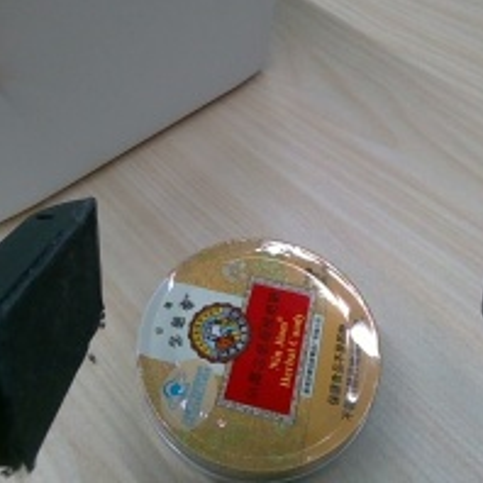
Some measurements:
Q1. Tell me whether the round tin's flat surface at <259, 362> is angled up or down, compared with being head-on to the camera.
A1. Up

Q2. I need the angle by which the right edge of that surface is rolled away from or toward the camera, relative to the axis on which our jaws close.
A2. Away from the camera by 1 deg

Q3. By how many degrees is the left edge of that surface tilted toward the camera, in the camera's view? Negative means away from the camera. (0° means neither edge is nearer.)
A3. 4

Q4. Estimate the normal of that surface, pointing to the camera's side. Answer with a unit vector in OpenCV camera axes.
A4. x=0.03, y=-0.54, z=-0.84

